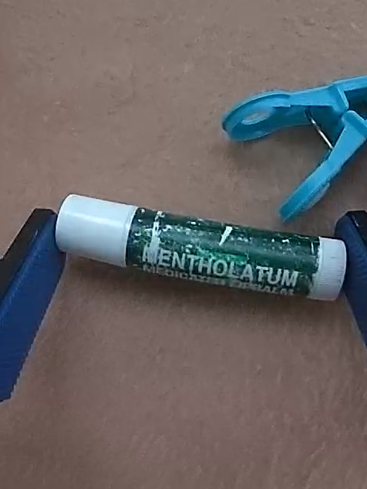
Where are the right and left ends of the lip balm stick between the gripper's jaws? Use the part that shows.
344,274 and 57,218
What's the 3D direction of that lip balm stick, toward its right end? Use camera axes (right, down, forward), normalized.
(0.98, 0.20, -0.08)
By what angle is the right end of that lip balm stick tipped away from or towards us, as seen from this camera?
towards us by 3°
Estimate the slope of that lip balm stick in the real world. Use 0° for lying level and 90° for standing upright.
3°
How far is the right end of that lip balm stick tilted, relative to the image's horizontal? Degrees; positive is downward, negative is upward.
11
